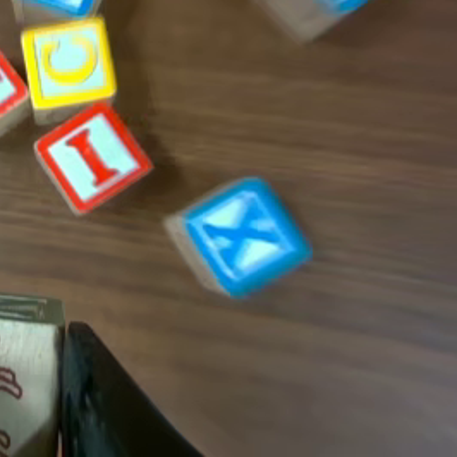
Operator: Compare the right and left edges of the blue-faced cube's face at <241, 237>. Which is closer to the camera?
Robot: left
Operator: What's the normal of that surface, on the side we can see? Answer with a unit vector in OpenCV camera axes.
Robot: (0.27, 0.00, -0.96)
